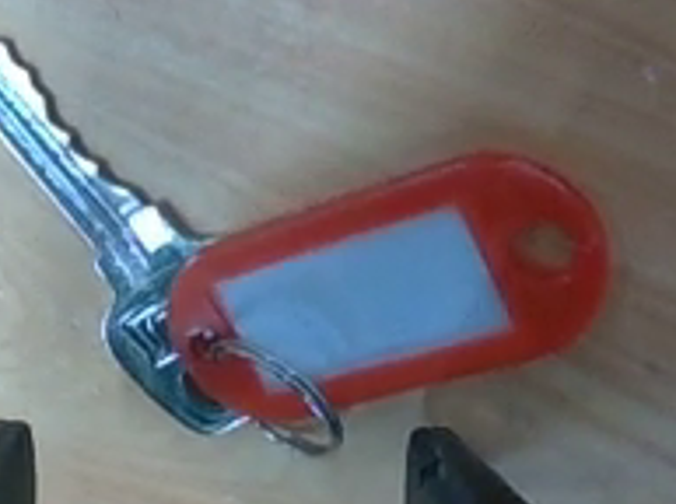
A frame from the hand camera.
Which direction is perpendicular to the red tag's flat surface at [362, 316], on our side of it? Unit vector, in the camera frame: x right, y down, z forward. x=-0.33, y=0.47, z=-0.82
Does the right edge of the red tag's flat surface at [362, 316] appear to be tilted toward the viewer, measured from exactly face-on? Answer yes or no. Yes.
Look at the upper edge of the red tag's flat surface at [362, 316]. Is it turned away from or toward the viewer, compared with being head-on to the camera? Toward.
